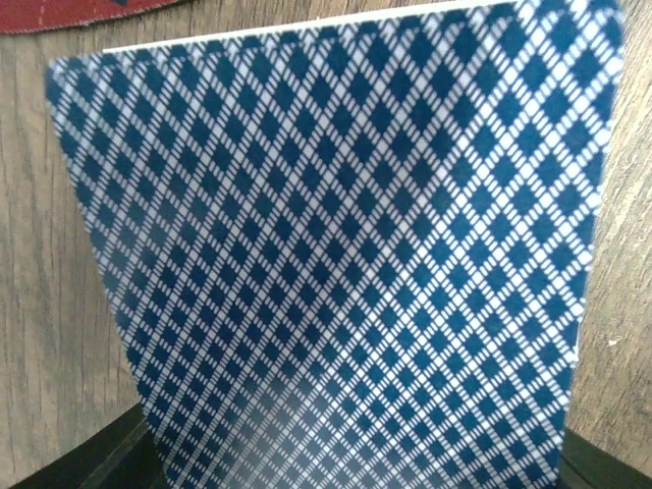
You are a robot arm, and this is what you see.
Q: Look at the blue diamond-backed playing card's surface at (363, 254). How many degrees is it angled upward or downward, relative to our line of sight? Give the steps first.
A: Normal (right, down, forward): [-0.14, 0.34, -0.93]
Result: Down by 21°.
